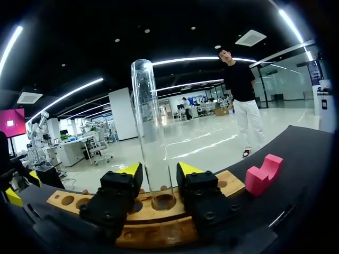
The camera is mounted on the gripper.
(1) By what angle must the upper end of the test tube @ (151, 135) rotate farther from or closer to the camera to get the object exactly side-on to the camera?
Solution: turn it closer to the camera by 5°
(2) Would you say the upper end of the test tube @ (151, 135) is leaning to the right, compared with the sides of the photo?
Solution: no
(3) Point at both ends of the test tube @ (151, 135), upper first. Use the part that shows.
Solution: (140, 59) and (166, 210)
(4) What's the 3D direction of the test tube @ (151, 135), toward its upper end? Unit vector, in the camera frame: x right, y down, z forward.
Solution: [-0.18, -0.98, 0.09]
